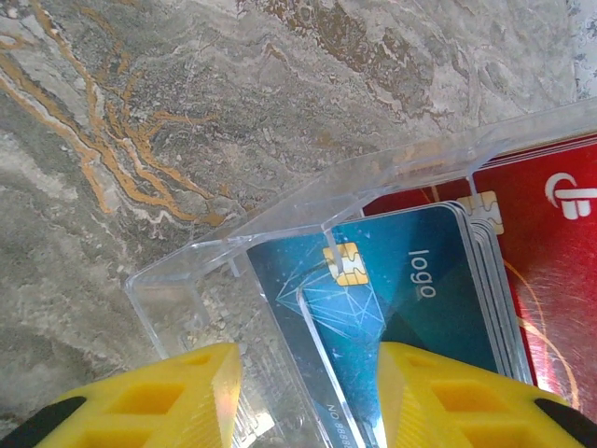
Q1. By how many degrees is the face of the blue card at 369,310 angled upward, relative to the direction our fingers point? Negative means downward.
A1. 1

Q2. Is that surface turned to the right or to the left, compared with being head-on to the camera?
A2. To the left.

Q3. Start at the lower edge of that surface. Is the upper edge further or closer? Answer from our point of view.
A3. Closer.

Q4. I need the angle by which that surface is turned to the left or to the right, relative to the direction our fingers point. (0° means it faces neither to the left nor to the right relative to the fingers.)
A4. To the left by 26 degrees.

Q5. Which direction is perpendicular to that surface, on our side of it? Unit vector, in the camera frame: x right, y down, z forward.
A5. x=-0.45, y=0.37, z=-0.81

